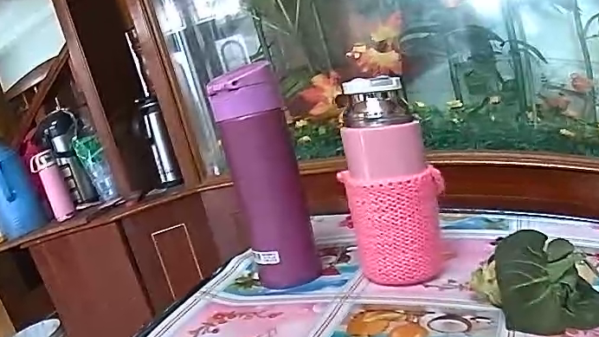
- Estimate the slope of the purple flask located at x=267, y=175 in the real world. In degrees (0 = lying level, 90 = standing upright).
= 89 deg
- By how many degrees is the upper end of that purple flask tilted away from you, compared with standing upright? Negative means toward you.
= 0
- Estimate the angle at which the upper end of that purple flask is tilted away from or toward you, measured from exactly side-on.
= toward by 8 deg
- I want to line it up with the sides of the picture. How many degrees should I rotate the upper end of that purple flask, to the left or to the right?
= turn it right by 15 deg
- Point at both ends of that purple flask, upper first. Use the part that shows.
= x=236, y=66 and x=295, y=287
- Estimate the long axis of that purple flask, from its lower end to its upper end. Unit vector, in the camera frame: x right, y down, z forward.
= (-0.21, -0.97, -0.14)
